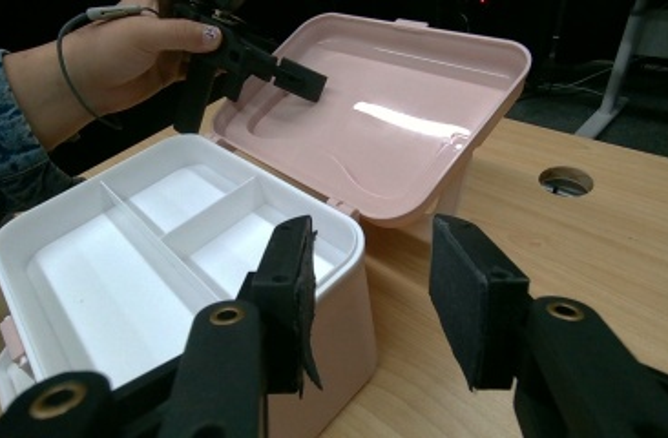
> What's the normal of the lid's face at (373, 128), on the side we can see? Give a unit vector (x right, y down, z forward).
[-0.30, -0.53, -0.79]
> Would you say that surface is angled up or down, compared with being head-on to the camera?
up
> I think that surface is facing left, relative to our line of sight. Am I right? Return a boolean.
true
